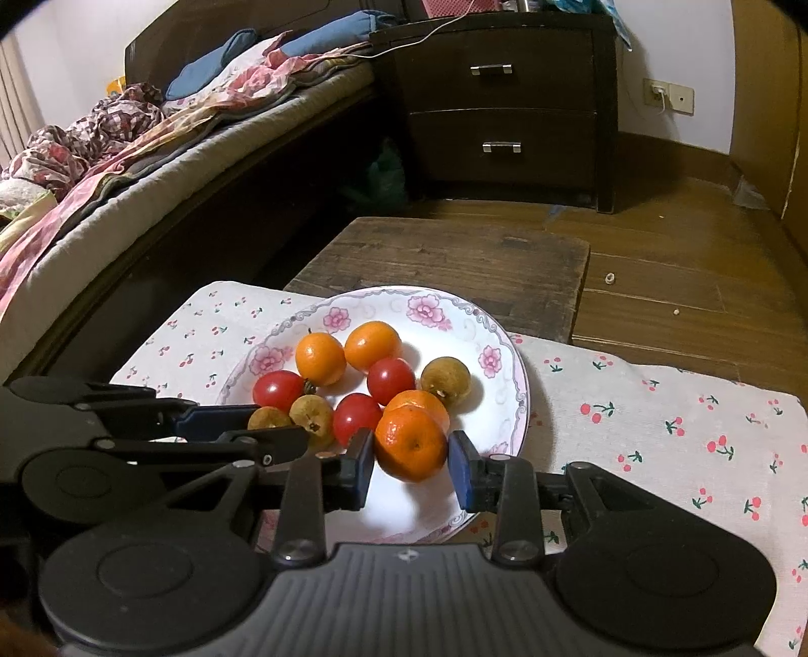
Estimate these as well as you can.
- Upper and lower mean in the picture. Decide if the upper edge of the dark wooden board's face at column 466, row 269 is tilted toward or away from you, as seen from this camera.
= Away
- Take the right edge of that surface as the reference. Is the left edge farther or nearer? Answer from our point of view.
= Farther
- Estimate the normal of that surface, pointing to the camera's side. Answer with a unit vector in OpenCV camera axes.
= x=-0.21, y=-0.71, z=-0.68
